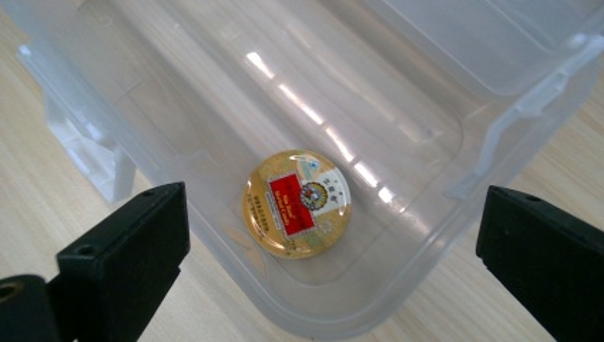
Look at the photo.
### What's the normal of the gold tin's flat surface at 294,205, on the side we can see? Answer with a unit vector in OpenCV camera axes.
[0.01, -0.20, -0.98]

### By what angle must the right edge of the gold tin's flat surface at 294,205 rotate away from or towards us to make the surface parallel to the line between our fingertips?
0°

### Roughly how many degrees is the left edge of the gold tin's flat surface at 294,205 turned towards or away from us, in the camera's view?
1° away from us

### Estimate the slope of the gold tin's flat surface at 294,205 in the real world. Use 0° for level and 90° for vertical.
3°

